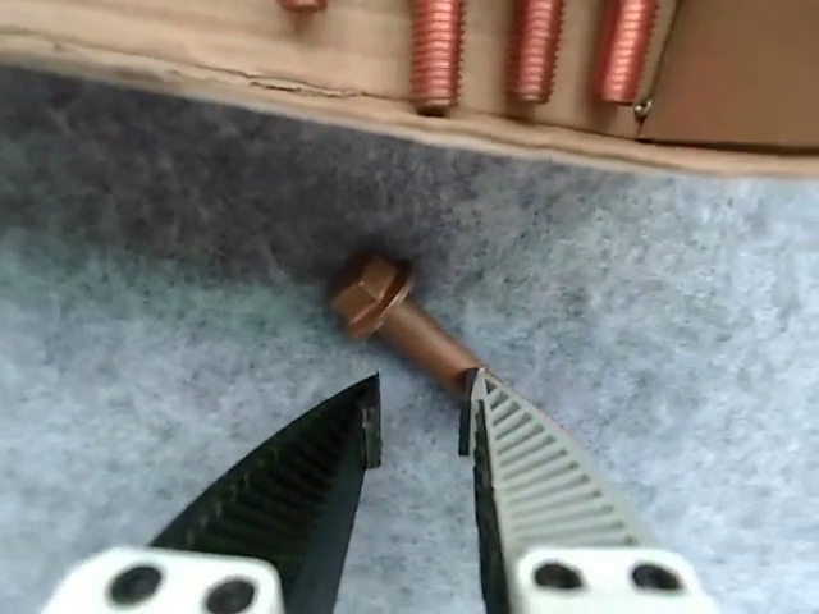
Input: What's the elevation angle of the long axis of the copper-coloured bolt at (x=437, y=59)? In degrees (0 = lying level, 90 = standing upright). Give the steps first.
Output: Ends: lower (x=436, y=114); upper (x=437, y=0)
Axis, upper to lower (right, down, forward): x=0.01, y=0.94, z=0.33
Up: x=0.11, y=0.31, z=-0.95
Result: 1°.
